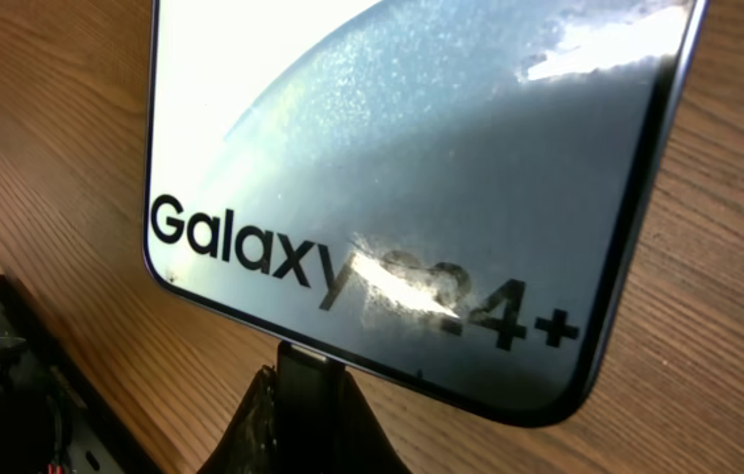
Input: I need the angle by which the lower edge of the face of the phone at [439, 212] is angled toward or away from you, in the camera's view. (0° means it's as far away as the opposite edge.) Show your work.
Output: Normal (right, down, forward): x=-0.28, y=0.08, z=-0.96
Result: 2 deg away from me.
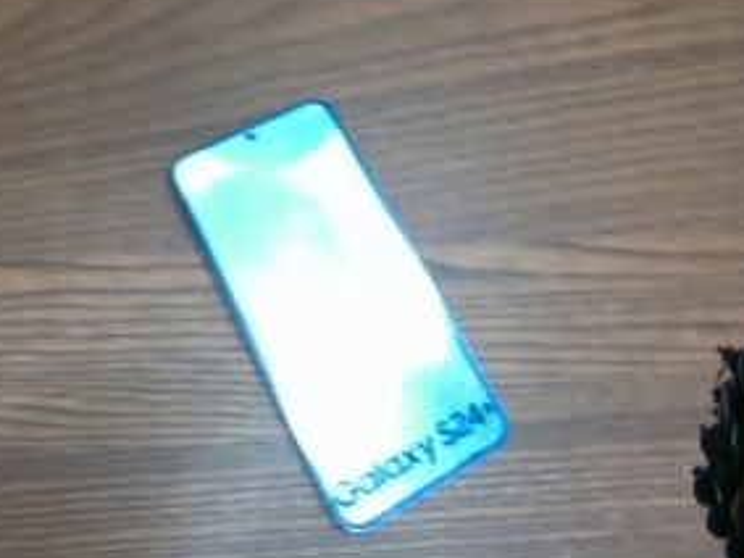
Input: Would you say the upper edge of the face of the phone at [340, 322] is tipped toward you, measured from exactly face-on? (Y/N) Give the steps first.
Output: Normal (right, down, forward): x=0.18, y=-0.21, z=-0.96
Result: N
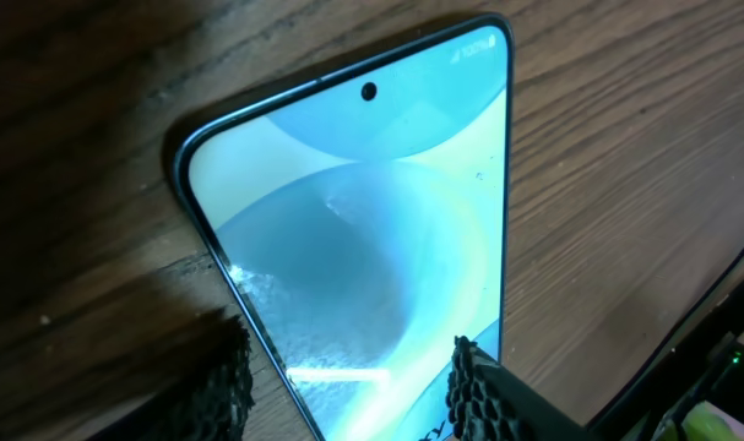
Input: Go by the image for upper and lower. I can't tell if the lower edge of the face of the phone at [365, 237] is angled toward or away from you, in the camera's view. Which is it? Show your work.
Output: Normal (right, down, forward): x=0.55, y=0.41, z=-0.73
Result: Away from me.
